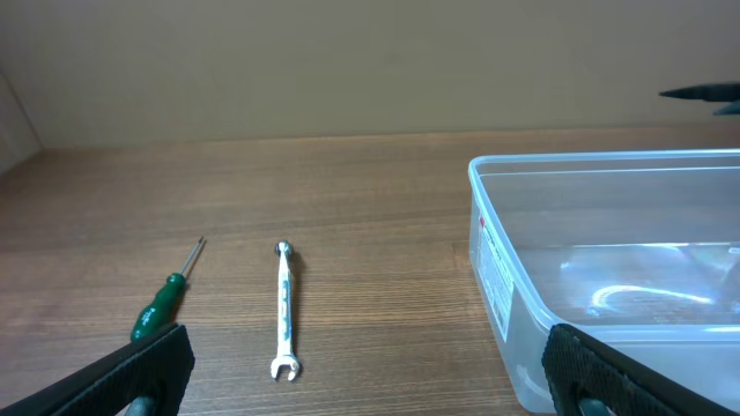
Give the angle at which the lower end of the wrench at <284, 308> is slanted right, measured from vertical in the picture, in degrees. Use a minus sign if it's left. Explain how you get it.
Ends: lower <285, 381>; upper <284, 240>
Result: 0
